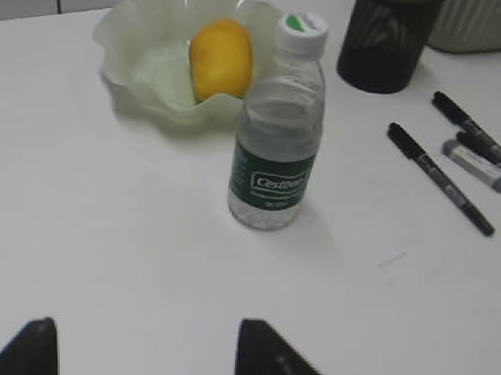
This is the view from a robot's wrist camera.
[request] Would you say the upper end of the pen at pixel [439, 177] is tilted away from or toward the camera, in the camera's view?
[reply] Away
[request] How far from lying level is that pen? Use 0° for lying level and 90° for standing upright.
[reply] 0 degrees
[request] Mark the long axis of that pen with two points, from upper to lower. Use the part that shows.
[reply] [389, 125] and [492, 234]
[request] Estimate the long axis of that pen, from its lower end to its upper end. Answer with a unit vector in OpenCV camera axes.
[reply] x=-0.40, y=-0.68, z=0.61
